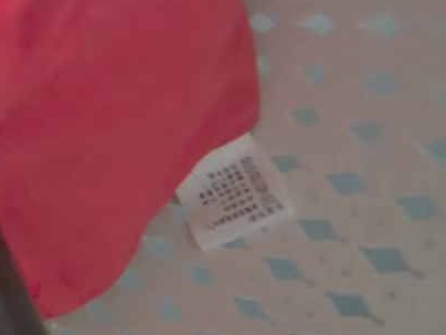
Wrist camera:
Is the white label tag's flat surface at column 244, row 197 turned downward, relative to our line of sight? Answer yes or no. No
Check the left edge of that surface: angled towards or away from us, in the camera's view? Away
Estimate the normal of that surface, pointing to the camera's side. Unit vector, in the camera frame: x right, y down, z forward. x=-0.40, y=-0.42, z=-0.81
